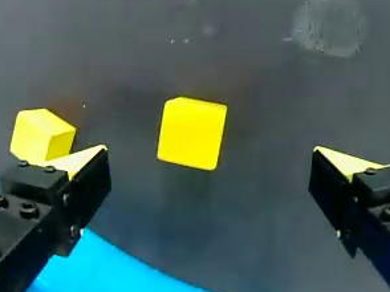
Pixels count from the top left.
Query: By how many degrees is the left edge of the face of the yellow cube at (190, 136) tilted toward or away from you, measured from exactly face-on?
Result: away by 5°
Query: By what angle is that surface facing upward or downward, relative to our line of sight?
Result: down by 9°
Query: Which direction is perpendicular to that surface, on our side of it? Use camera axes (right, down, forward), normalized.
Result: (-0.08, 0.20, -0.98)
